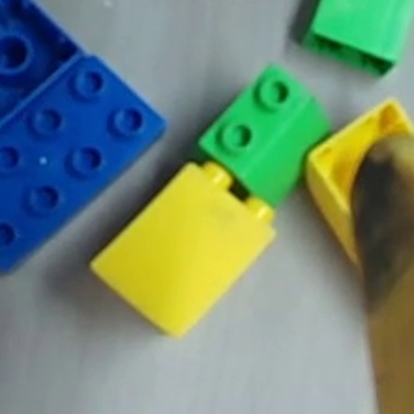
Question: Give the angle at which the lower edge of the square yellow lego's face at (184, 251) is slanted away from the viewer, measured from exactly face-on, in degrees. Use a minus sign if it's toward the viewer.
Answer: -3

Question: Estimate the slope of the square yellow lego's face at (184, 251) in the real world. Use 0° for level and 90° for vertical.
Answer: 0 deg.

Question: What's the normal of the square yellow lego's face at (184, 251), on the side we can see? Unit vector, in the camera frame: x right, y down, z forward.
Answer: (0.12, -0.12, -0.99)

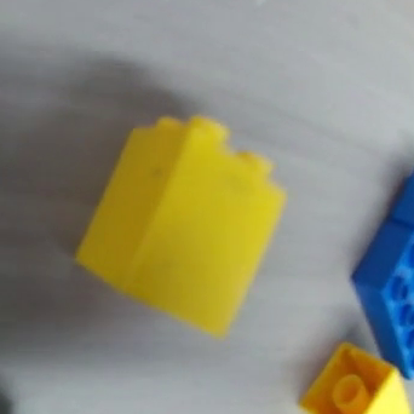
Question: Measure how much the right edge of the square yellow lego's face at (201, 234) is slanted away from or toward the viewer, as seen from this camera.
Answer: Away from the viewer by 32 deg.

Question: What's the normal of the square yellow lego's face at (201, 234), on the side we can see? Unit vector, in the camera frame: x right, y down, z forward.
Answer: (0.54, 0.10, -0.84)

